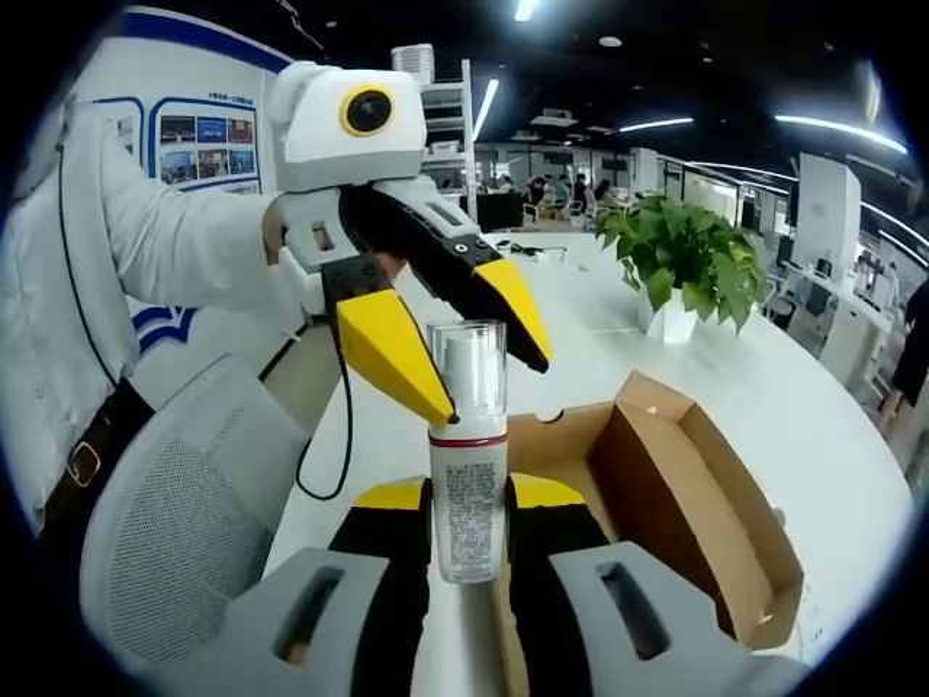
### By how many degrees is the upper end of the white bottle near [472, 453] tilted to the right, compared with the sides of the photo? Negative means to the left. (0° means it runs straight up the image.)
3

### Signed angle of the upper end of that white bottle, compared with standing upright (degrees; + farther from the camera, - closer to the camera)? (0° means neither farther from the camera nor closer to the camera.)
39

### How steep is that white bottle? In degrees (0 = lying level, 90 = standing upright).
51 degrees

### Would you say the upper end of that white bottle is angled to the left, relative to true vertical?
no

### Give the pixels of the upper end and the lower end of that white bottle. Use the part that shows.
[480, 321] and [464, 583]

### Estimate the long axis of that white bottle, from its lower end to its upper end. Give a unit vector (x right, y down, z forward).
[0.06, -0.99, 0.13]

